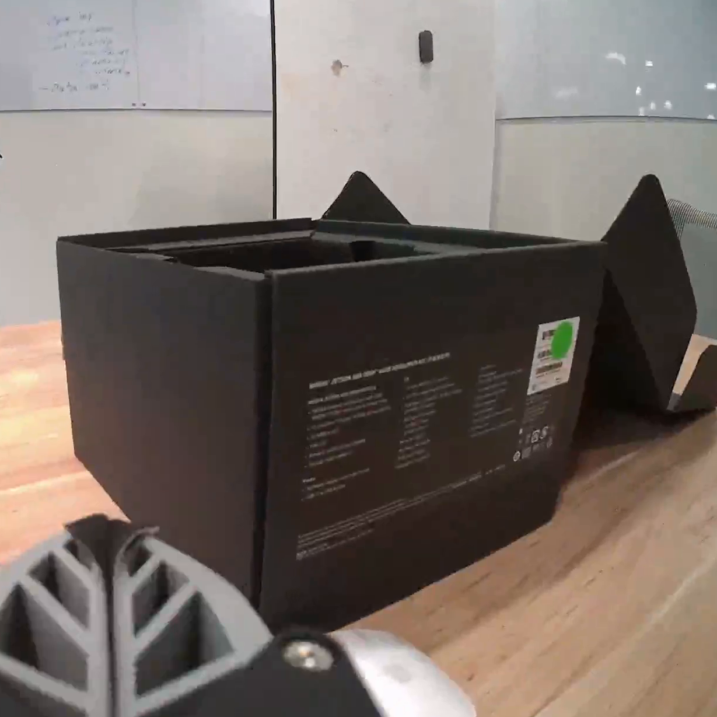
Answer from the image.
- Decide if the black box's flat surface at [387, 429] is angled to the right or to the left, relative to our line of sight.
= Right
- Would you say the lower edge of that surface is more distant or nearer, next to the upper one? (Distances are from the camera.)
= More distant
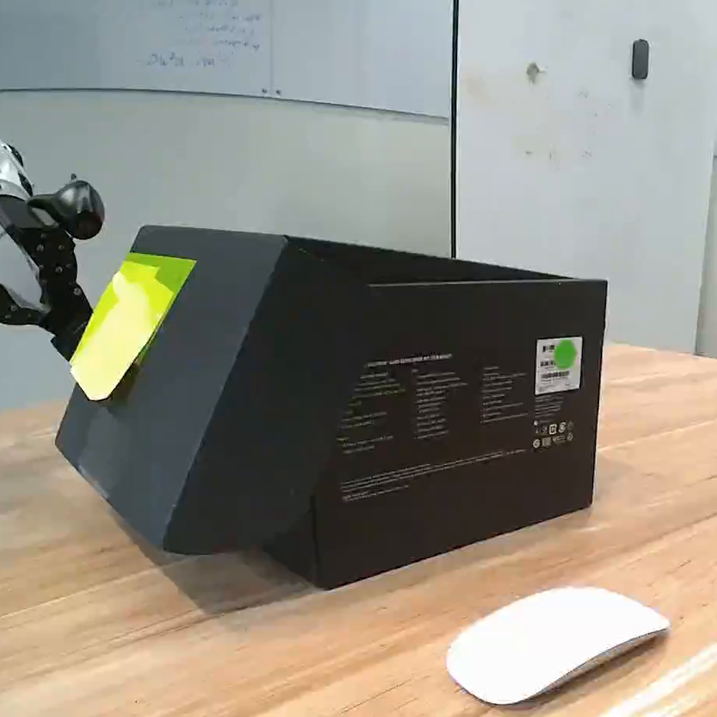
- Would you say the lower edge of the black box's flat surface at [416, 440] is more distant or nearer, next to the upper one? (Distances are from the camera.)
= More distant
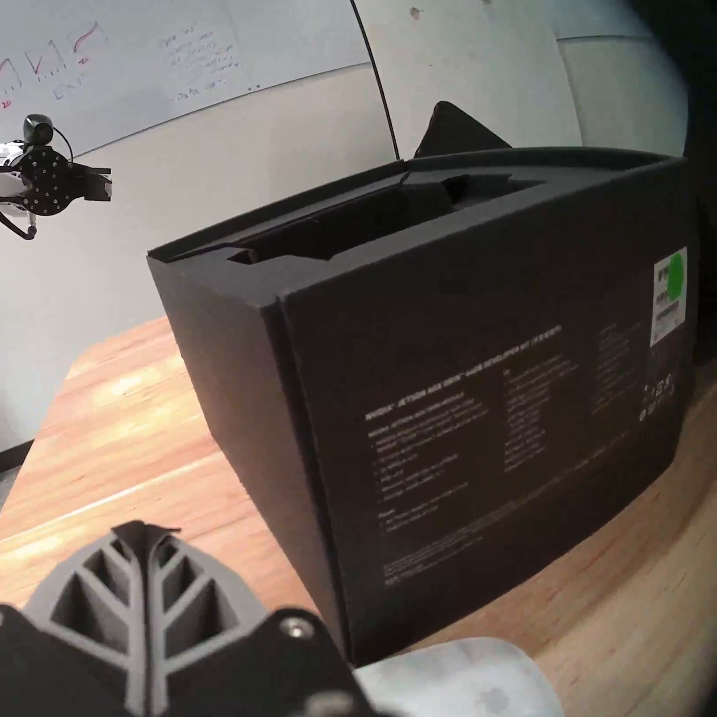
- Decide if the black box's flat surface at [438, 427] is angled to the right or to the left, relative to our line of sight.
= Right
